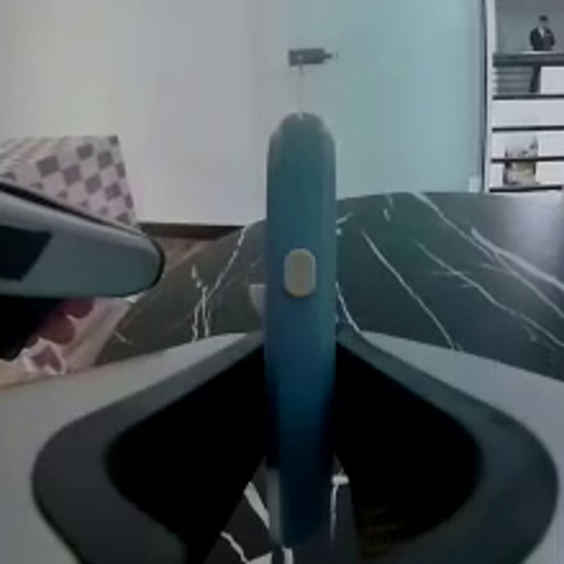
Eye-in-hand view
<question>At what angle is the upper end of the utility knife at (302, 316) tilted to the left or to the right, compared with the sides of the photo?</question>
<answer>0°</answer>
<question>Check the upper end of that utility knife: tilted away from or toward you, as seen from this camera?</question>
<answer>toward me</answer>
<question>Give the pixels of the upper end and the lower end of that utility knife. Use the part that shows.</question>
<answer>(302, 114) and (303, 544)</answer>
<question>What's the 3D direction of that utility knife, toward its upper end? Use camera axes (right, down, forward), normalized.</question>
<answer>[0.00, -0.98, -0.21]</answer>
